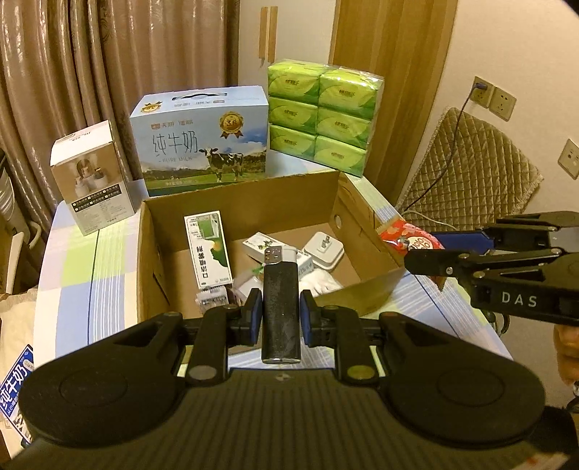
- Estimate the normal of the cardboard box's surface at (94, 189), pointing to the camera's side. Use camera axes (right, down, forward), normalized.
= [0.59, 0.63, -0.50]
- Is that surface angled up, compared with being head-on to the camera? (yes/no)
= No
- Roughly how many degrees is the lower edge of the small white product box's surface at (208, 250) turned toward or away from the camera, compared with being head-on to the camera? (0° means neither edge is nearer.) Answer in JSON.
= {"direction": "away", "degrees": 5}
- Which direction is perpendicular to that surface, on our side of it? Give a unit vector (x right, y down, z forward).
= [0.30, 0.03, -0.95]
